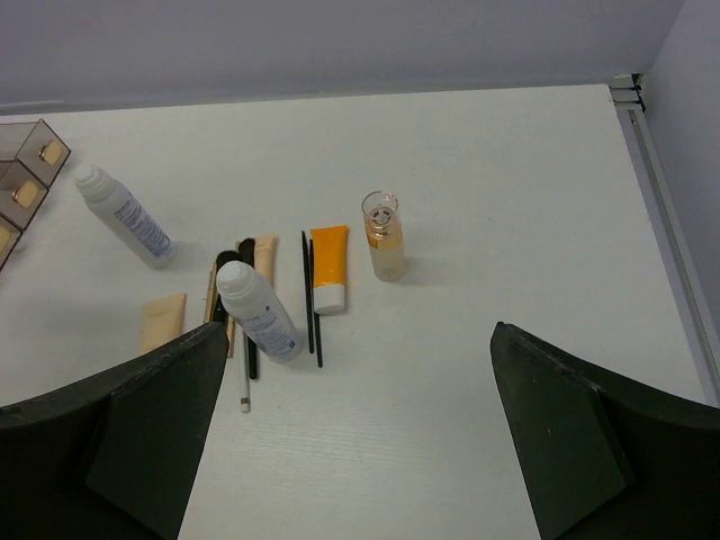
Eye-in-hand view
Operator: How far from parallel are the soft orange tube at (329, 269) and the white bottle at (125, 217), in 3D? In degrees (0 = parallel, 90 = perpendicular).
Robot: 86 deg.
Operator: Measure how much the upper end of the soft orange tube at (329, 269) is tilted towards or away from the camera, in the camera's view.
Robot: 37 deg away from the camera.
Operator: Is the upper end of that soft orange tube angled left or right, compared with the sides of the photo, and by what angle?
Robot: 0 deg.
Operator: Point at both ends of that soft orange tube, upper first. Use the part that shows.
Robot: (329, 225) and (330, 313)
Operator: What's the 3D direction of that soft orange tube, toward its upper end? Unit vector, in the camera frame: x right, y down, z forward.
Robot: [-0.05, -0.80, 0.59]
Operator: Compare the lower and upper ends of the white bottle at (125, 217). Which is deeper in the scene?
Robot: The lower end.
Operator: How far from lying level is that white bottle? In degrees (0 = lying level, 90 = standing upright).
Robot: 87 deg.
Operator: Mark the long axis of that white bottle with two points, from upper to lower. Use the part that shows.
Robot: (76, 166) and (170, 263)
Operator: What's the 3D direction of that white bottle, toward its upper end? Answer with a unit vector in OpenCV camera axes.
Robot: [-0.17, -0.52, -0.84]
